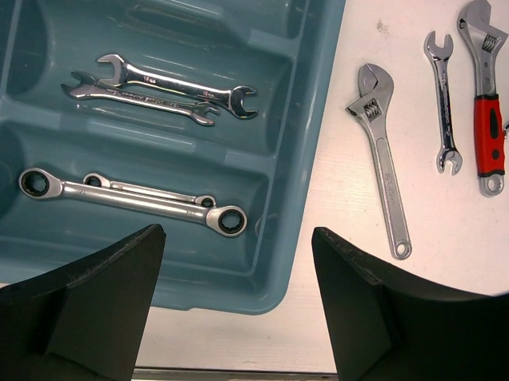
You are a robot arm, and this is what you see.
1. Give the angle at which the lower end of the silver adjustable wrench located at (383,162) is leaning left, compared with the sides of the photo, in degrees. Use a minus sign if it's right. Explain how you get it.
Ends: lower (402,259); upper (363,64)
Result: -11
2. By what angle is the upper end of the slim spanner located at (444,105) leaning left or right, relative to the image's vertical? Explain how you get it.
Ends: upper (438,29); lower (449,175)
Result: Left by 4°
